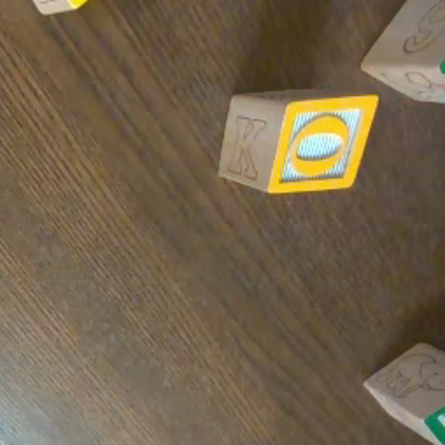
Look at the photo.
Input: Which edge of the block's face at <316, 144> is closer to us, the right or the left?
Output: left
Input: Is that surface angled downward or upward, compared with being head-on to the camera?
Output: down
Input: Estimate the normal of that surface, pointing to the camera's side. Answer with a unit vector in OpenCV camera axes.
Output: x=0.51, y=0.29, z=-0.81
